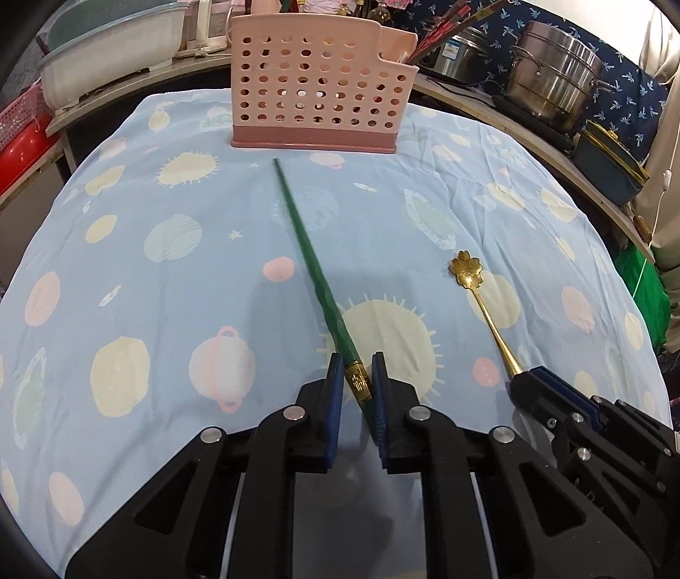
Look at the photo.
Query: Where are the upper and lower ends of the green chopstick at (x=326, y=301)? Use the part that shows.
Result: (x=275, y=158) and (x=385, y=441)
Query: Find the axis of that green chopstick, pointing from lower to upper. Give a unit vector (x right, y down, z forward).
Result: (-0.33, -0.78, 0.54)
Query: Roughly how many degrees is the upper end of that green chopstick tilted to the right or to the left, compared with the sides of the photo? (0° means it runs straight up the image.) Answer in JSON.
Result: {"direction": "left", "degrees": 21}
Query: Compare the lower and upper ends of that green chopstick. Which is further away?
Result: upper
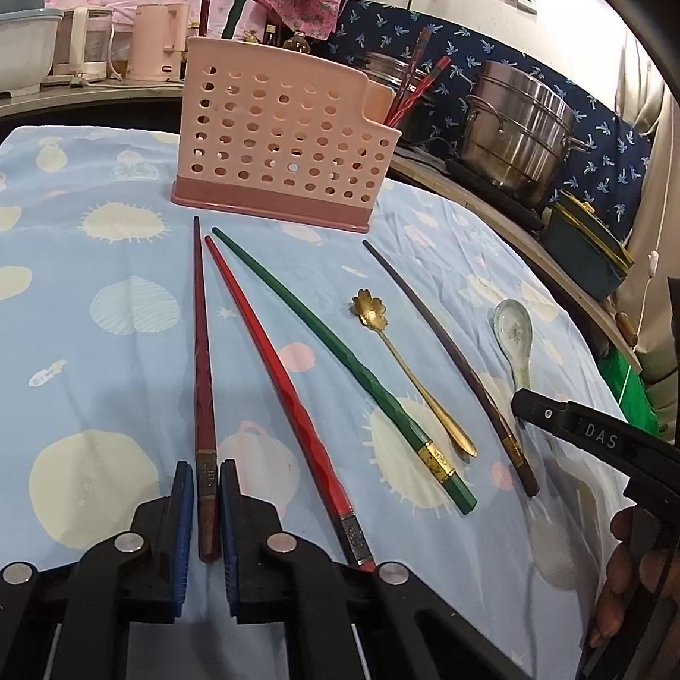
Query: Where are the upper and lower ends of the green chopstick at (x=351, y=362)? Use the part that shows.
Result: (x=213, y=228) and (x=471, y=511)
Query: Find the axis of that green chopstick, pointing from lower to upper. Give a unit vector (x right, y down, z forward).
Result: (-0.64, -0.65, 0.40)
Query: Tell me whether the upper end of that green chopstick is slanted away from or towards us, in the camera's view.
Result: away
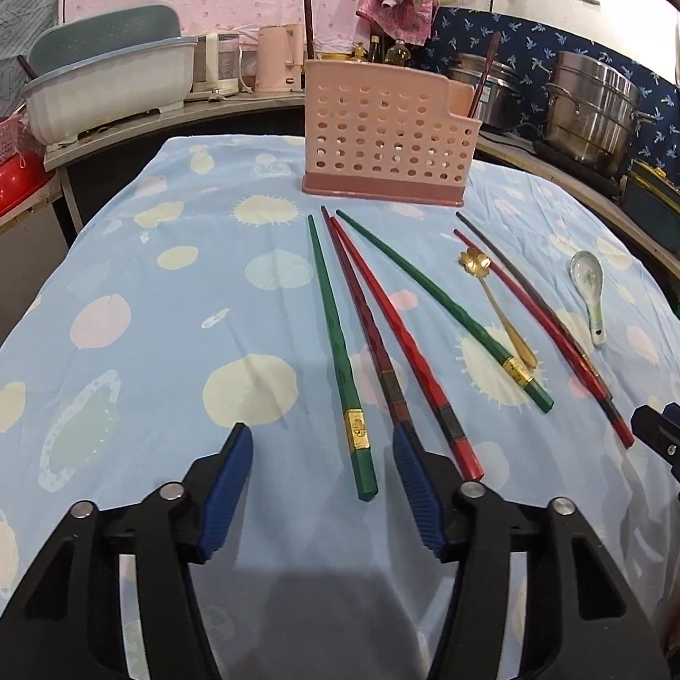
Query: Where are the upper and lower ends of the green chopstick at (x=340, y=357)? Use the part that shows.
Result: (x=308, y=215) and (x=370, y=500)
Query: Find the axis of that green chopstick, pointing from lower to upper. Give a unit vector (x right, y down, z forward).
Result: (-0.16, -0.71, 0.69)
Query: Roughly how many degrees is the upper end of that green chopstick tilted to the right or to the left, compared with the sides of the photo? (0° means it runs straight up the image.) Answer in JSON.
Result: {"direction": "left", "degrees": 12}
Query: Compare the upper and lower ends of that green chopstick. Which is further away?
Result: upper
